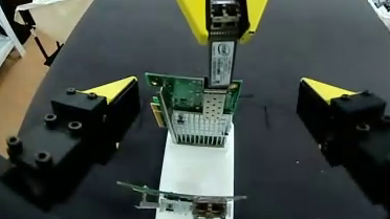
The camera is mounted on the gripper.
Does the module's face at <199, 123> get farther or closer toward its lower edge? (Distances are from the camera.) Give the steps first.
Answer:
Normal (right, down, forward): (-0.07, 0.90, -0.44)
Result: farther
